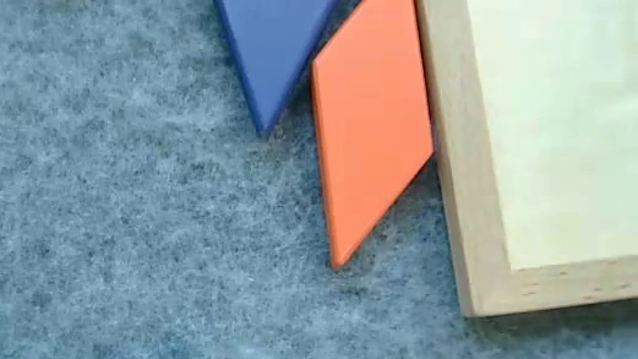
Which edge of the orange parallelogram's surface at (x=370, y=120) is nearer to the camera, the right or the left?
Left.
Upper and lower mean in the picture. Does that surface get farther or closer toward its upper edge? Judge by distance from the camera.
Farther.
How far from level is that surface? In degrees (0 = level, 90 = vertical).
5°.
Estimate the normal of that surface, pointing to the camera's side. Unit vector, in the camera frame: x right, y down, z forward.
[0.15, -0.26, -0.95]
